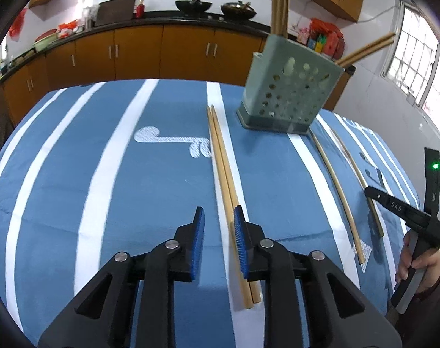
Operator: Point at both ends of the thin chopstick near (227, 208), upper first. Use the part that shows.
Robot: (208, 106) and (246, 309)
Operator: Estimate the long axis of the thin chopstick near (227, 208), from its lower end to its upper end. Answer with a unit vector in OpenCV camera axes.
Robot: x=-0.15, y=-0.80, z=0.58
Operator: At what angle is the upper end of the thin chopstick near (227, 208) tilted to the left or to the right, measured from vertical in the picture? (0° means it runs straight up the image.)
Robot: 11° left
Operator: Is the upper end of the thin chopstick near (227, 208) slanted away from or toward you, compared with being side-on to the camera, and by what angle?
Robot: 36° away
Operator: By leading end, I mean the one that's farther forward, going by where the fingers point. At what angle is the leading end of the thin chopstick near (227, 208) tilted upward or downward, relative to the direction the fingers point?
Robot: 37° up
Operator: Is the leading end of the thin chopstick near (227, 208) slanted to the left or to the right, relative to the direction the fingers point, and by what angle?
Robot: 10° left
